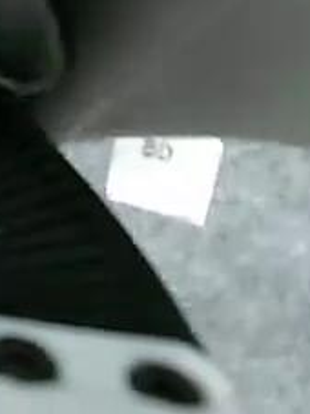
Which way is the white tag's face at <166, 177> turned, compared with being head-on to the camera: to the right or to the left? to the right
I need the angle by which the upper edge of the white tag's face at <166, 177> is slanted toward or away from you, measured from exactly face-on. 44° toward me
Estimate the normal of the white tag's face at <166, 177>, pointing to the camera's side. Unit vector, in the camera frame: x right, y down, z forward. [0.34, 0.67, -0.66]
